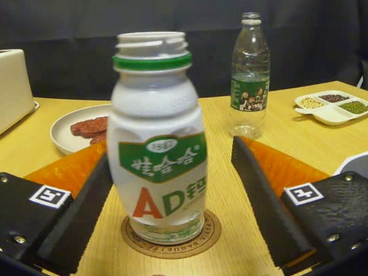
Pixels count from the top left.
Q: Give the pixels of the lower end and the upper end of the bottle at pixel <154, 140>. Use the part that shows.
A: <162, 244> and <152, 31>
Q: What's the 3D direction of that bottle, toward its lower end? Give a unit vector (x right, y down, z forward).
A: (-0.01, 0.91, 0.42)
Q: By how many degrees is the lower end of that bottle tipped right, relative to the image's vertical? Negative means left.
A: 3
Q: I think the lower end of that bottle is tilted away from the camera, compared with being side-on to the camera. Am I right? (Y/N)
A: Y
